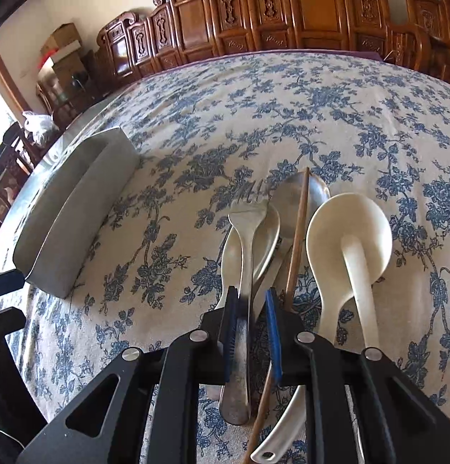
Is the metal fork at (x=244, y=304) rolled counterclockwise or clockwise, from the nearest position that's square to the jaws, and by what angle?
Clockwise by 3°
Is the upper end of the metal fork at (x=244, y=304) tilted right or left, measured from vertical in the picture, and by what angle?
Right by 3°
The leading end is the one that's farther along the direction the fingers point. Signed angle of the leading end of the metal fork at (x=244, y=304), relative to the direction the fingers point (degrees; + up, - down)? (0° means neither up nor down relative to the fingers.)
47
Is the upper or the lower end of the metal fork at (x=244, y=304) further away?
The upper end
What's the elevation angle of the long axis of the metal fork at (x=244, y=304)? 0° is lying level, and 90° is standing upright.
0°
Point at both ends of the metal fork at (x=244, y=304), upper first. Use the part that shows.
(x=250, y=180) and (x=239, y=425)
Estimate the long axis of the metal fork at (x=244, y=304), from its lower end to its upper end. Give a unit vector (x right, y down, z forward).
x=0.10, y=-0.86, z=0.50
